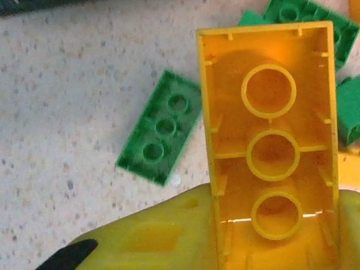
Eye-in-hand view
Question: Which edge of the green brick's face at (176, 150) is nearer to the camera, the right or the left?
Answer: The right edge.

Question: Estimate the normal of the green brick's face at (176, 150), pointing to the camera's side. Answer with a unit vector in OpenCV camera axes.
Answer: x=-0.14, y=-0.03, z=-0.99

